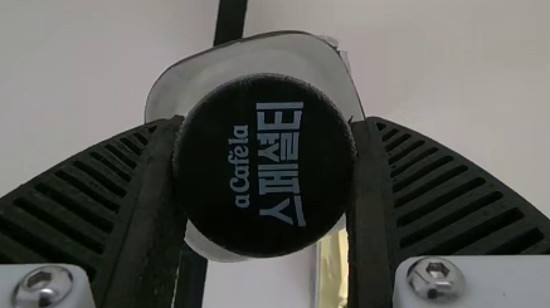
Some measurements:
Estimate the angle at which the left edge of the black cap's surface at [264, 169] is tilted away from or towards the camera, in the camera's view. 3° away from the camera
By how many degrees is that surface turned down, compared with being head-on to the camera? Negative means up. 15
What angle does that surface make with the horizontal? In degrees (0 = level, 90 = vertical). 15°
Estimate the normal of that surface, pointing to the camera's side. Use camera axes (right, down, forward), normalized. (-0.04, 0.24, -0.97)
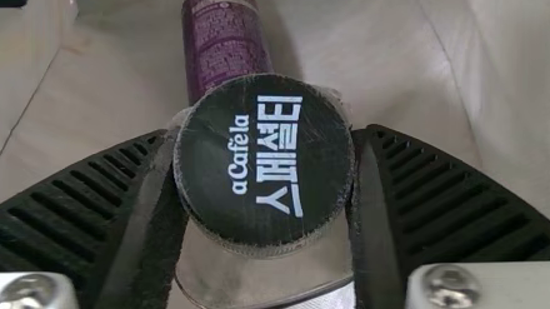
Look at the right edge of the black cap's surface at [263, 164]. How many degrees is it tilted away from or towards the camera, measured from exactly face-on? 2° towards the camera
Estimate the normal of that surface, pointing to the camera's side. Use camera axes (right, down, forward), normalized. (-0.02, -0.06, -1.00)
